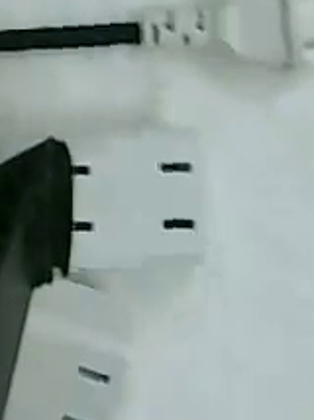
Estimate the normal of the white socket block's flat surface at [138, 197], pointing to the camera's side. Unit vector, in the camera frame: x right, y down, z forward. [0.03, -0.04, -1.00]
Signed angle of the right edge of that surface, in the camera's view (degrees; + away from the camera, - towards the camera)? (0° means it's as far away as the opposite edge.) 0
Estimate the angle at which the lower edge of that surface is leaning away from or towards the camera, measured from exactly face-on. 3 degrees towards
